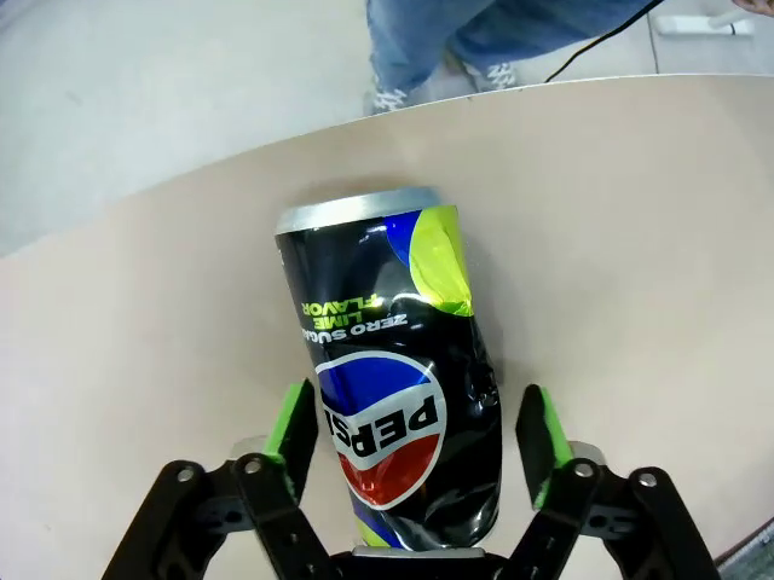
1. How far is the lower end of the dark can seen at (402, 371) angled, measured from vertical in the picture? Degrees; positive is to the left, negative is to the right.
-13
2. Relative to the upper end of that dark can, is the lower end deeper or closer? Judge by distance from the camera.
Deeper
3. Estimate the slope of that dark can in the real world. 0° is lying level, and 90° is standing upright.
2°
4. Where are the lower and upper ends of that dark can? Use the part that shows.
(445, 552) and (359, 189)
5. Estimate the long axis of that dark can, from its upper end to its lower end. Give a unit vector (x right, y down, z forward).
[0.22, 0.95, 0.23]
